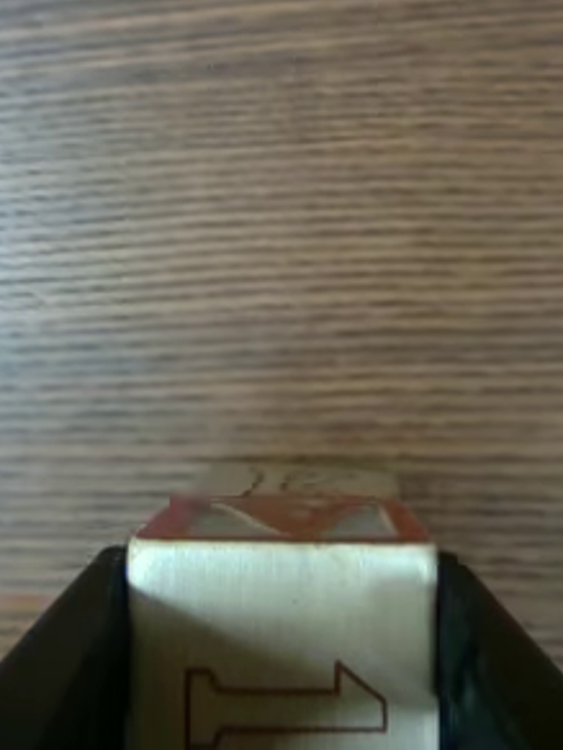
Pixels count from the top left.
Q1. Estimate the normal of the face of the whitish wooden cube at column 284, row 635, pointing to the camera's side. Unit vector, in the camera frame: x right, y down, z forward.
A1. [-0.01, 0.08, -1.00]

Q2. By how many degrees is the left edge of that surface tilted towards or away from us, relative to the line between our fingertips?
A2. 0°

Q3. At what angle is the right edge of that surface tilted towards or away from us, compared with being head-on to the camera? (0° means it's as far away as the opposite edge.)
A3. 0°

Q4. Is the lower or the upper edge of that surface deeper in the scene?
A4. lower

